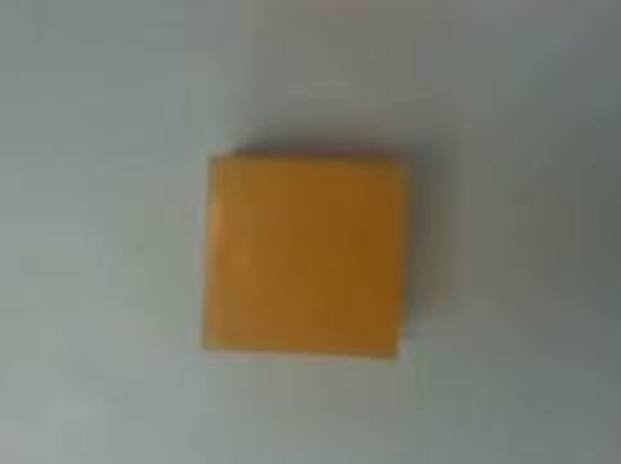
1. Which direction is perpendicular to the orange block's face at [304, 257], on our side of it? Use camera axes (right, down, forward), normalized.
[-0.01, 0.09, -1.00]
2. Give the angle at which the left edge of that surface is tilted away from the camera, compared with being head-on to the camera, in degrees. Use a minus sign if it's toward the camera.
1
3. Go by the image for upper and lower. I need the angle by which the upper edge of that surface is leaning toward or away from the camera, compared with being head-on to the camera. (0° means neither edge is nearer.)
toward the camera by 6°
